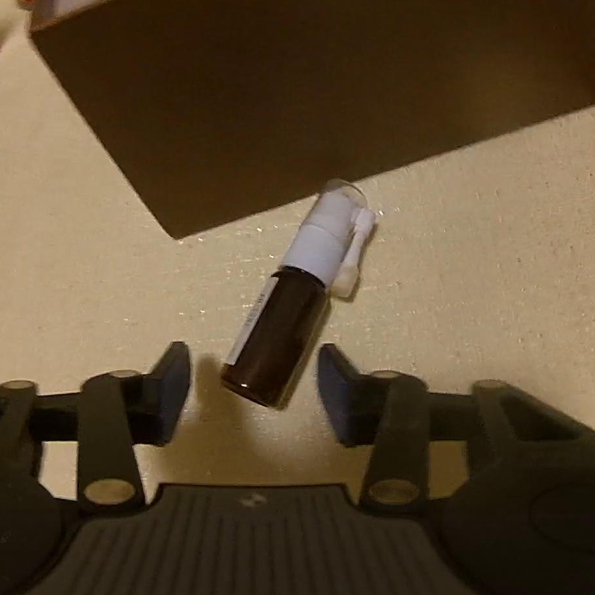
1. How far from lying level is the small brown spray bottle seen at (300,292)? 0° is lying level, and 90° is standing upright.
4 degrees.
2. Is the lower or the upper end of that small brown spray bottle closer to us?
The lower end.
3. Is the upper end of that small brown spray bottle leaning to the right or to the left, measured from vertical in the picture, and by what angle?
To the right by 29 degrees.
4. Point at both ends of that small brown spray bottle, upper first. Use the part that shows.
(358,188) and (241,395)
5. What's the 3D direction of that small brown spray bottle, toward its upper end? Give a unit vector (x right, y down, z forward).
x=0.46, y=-0.82, z=0.32
